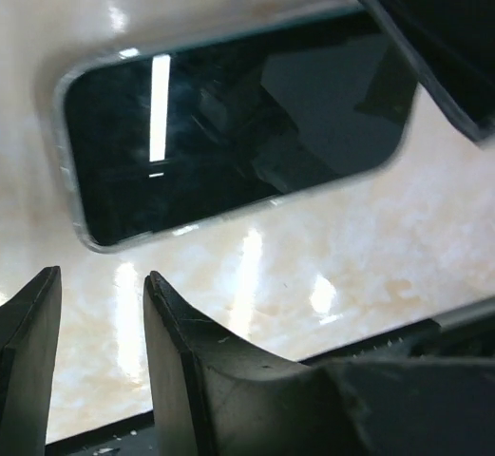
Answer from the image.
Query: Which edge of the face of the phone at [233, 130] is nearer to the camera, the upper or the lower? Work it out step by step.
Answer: Normal (right, down, forward): x=0.57, y=0.47, z=-0.67
Result: upper
